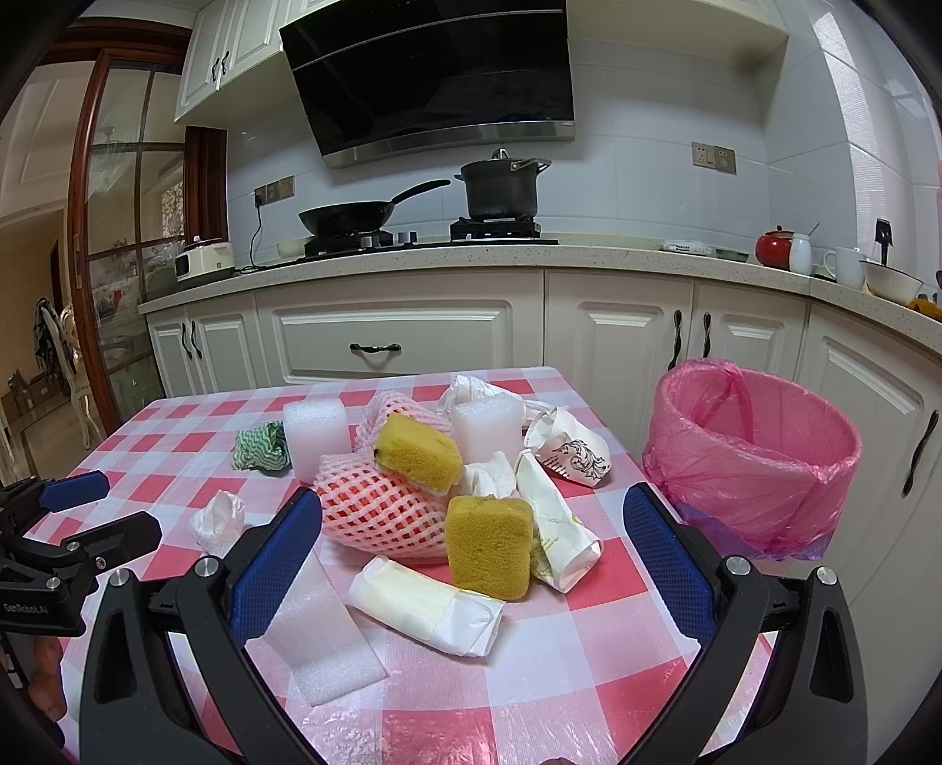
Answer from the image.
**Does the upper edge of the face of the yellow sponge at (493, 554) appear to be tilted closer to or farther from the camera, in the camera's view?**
closer

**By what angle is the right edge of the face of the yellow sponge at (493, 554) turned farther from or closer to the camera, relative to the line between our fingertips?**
closer by 9 degrees

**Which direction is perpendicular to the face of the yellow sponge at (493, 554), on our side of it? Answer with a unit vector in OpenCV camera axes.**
x=-0.15, y=0.14, z=-0.98

